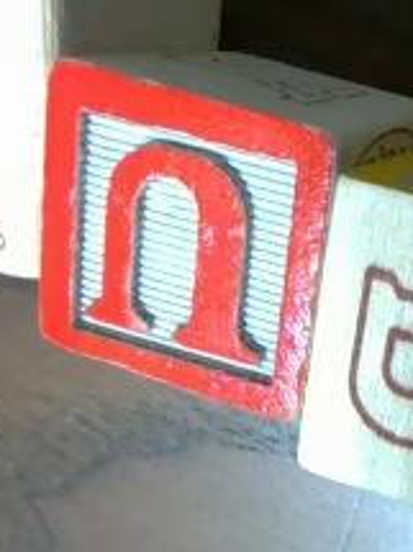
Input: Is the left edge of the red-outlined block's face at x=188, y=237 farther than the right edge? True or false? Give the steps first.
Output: Normal (right, down, forward): (-0.56, 0.24, -0.79)
Result: true
